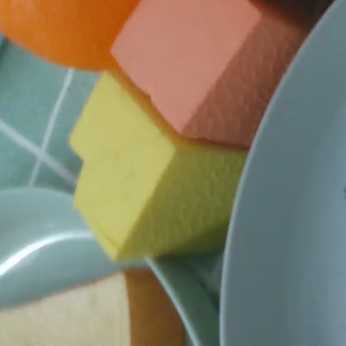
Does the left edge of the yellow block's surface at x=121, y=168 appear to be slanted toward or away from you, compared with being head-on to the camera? Away from me
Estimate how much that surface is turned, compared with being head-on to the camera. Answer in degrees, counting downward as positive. -1
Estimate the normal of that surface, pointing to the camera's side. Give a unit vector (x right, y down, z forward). [-0.76, 0.00, -0.65]
